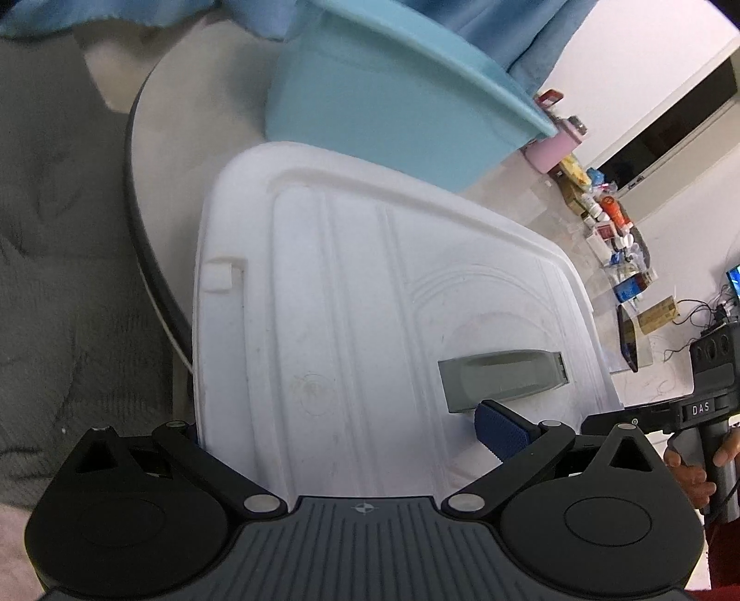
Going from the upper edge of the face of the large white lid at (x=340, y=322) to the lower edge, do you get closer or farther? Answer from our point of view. Closer.
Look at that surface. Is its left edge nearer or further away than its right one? Nearer.
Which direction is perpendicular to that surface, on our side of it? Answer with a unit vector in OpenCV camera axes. [0.49, -0.45, -0.74]
